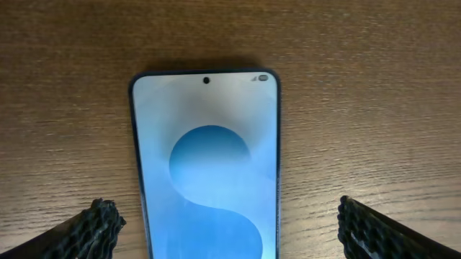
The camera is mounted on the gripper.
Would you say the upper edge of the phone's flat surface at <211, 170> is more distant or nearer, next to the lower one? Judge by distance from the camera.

Nearer

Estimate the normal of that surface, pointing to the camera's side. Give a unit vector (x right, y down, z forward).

[0.10, 0.19, -0.98]

